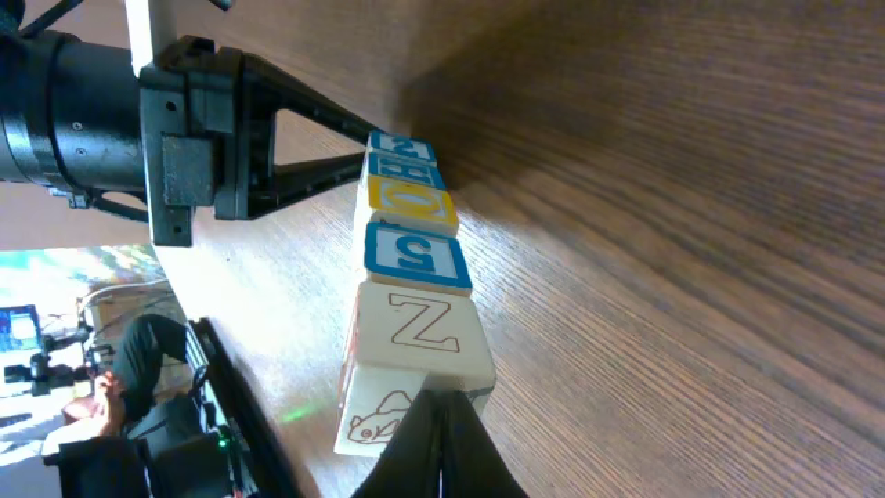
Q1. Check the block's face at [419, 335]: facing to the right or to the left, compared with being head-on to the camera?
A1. Right.

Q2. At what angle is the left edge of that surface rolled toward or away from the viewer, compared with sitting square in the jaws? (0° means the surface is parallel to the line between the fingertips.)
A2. Toward by 12°.

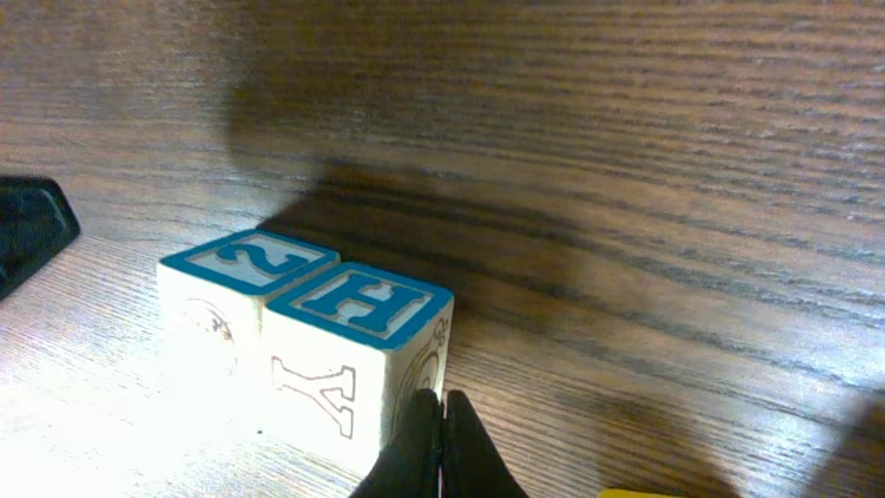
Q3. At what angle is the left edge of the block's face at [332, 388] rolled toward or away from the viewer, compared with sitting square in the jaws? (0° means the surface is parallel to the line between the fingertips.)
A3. Away by 22°.

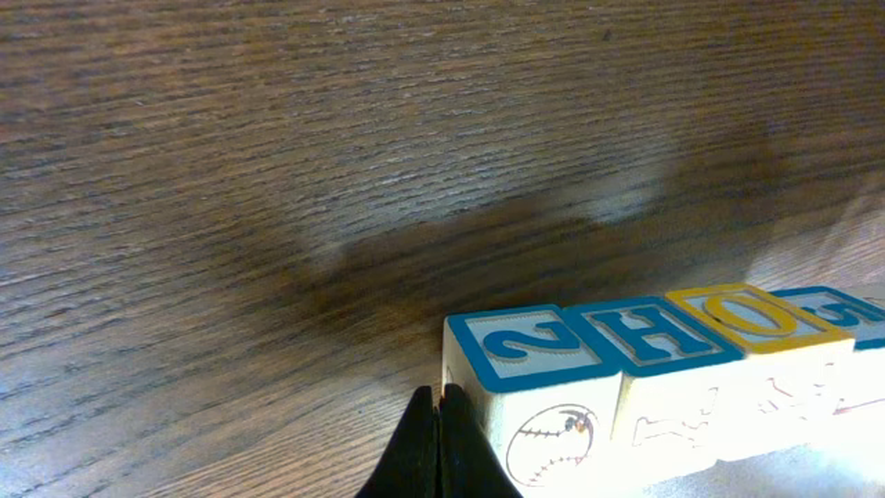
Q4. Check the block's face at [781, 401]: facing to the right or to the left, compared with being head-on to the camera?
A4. Right.

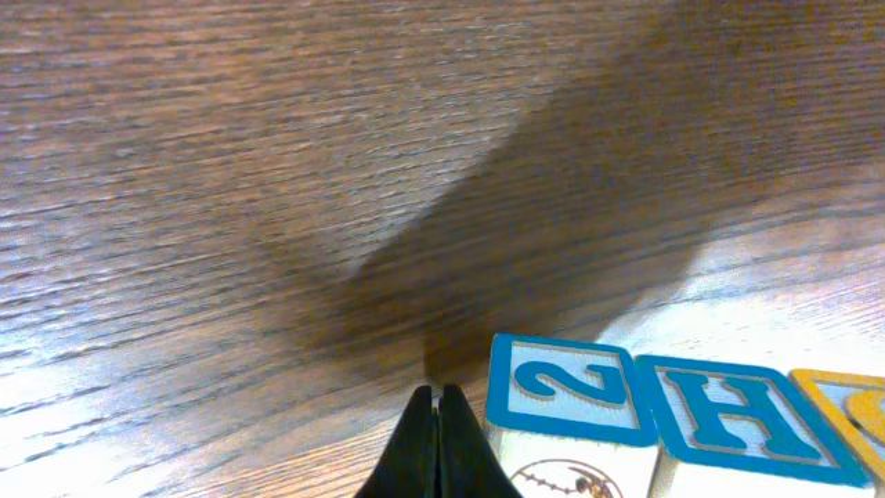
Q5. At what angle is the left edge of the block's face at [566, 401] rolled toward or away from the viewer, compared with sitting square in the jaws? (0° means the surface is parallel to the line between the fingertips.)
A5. Toward by 2°.

